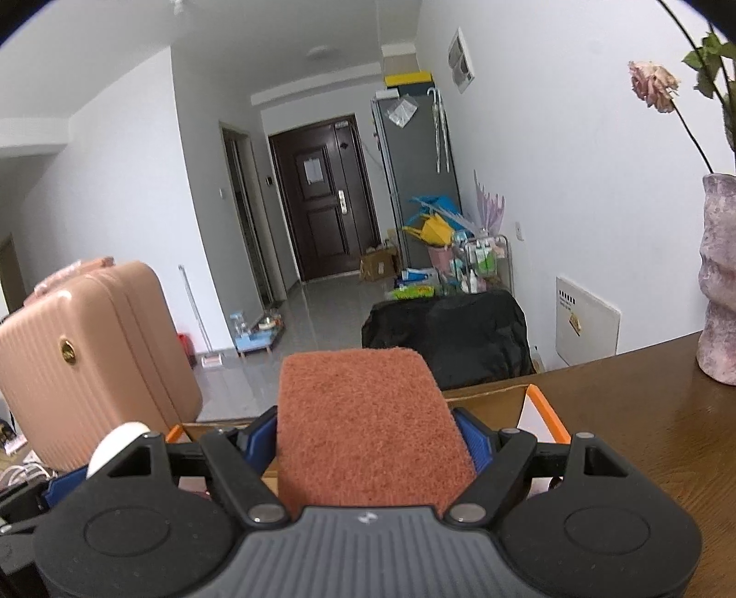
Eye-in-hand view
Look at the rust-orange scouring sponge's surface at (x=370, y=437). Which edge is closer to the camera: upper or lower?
the lower edge
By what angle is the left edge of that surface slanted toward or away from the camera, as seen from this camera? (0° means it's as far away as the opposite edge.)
0 degrees
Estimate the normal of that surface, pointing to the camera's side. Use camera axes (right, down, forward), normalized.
(0.00, -0.84, -0.55)
